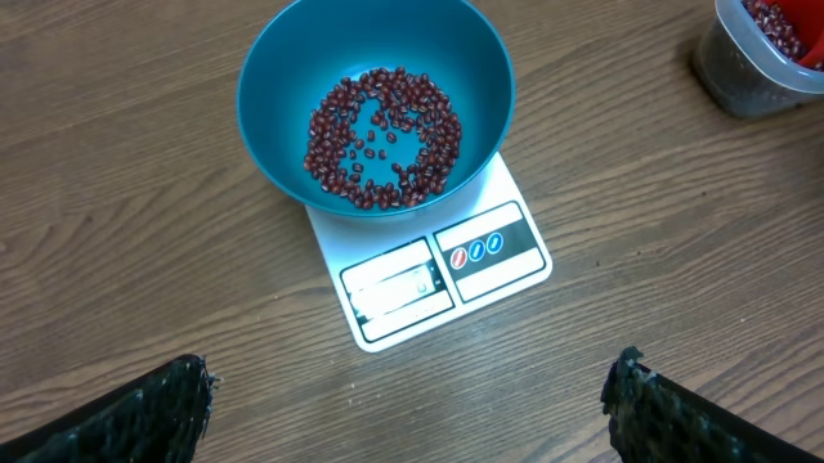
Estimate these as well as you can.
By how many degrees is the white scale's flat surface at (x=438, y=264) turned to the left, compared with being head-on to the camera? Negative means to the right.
-4
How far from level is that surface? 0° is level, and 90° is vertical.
7°
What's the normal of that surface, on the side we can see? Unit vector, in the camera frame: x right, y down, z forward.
(0.01, -0.18, -0.98)
